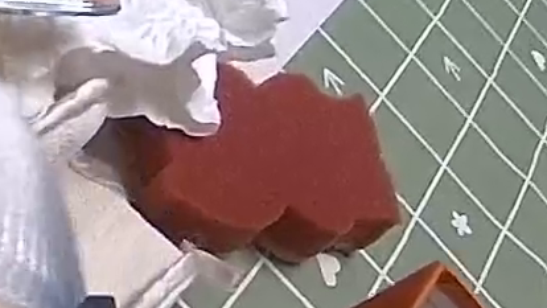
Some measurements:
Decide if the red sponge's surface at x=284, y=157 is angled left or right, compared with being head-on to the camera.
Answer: Right.
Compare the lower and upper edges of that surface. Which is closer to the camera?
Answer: Lower.
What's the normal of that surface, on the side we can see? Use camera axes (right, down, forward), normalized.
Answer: [0.58, -0.46, -0.67]
